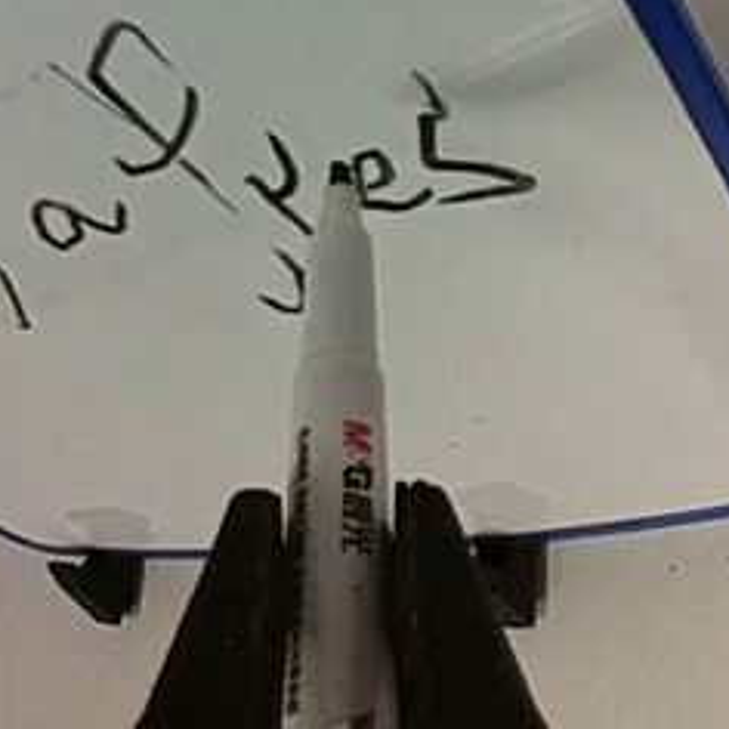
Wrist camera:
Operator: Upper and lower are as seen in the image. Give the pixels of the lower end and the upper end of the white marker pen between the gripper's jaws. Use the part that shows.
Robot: (331, 728) and (347, 165)
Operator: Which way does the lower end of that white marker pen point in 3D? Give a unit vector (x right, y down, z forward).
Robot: [0.00, 0.65, -0.76]
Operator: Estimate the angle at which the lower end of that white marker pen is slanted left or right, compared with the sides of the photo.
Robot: 2 deg left
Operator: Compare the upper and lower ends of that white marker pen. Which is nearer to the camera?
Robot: lower
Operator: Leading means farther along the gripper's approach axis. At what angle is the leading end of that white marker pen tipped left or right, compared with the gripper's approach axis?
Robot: 1 deg right
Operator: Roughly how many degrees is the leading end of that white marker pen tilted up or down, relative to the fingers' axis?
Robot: 5 deg down
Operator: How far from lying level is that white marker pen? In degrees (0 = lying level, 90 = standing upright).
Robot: 26 deg
